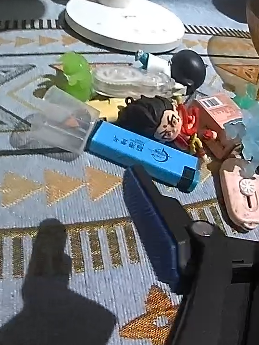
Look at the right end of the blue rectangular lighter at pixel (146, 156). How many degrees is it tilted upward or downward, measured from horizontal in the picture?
Down by 23 degrees.
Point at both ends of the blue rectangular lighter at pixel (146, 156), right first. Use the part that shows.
(200, 178) and (93, 133)
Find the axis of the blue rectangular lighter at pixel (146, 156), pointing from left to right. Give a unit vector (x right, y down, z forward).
[0.91, 0.41, -0.02]
